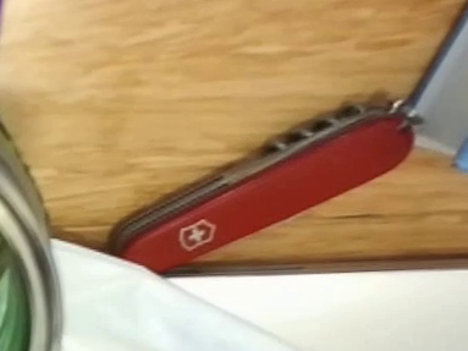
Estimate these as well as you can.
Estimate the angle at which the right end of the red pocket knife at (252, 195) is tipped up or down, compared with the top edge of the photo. up by 25°
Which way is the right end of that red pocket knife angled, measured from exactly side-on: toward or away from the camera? away
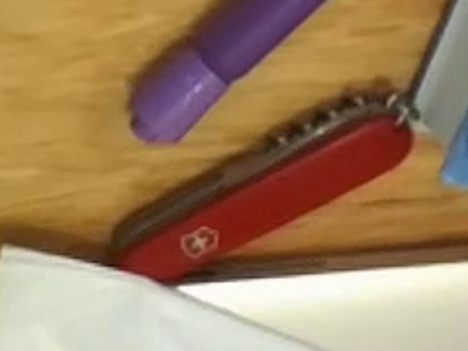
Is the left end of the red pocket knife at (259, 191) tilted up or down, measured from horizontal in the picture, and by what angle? down by 29°
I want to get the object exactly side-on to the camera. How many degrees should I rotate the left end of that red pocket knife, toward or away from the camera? turn it toward the camera by 3°
